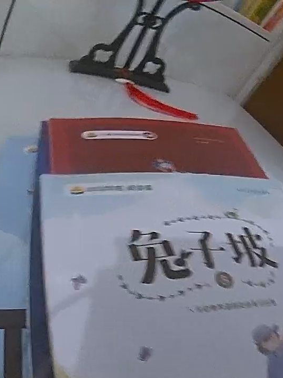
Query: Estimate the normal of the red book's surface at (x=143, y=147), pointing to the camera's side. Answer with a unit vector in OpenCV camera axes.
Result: x=0.19, y=-0.75, z=-0.64
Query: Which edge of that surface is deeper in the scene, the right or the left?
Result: Right.
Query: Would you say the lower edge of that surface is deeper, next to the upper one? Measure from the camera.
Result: No.
